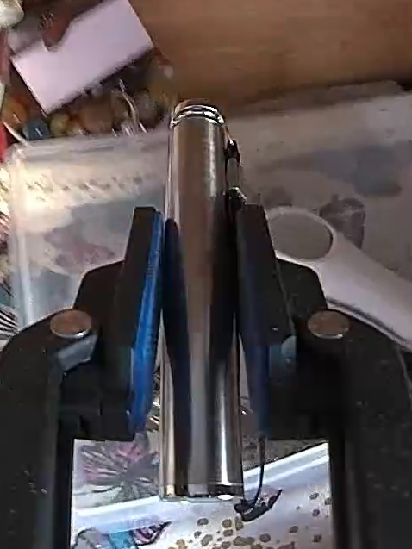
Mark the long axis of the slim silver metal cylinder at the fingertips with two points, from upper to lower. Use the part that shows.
x=196, y=101 and x=205, y=499

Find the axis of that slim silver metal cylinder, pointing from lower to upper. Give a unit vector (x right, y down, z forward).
[-0.03, -0.85, 0.53]

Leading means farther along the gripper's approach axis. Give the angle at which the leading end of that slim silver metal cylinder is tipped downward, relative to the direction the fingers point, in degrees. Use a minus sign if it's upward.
-23

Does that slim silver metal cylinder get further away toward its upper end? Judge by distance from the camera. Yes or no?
yes

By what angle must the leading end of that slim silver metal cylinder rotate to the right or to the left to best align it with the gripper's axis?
turn it right by 1 degree

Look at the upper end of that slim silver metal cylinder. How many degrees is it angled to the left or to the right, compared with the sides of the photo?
left by 1 degree

